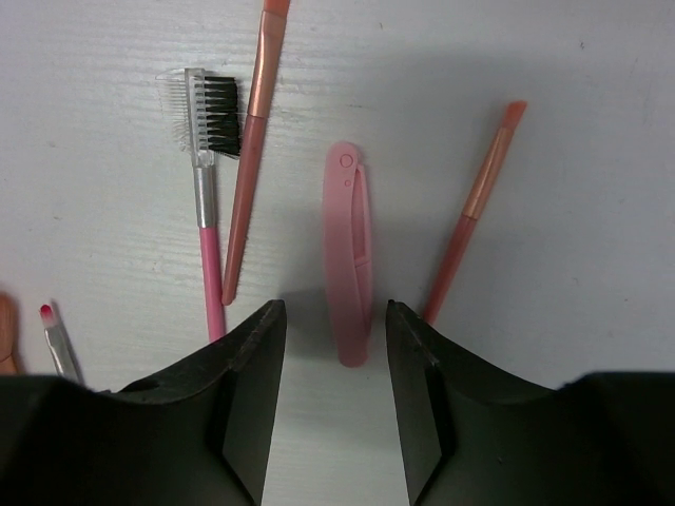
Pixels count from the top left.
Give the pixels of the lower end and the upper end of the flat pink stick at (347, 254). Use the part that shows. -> (354, 367) and (341, 142)
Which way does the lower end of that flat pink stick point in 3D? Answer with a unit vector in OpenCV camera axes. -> [0.06, 0.96, 0.28]
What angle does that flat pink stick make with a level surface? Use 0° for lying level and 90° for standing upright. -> 1 degree
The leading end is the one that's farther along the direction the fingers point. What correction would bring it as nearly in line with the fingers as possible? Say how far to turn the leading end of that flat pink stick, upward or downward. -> turn it downward by 57 degrees
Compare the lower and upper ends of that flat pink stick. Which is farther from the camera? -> the lower end
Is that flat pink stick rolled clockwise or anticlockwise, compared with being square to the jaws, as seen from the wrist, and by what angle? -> anticlockwise by 4 degrees
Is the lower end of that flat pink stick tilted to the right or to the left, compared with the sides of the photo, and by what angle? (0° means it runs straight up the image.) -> to the right by 3 degrees
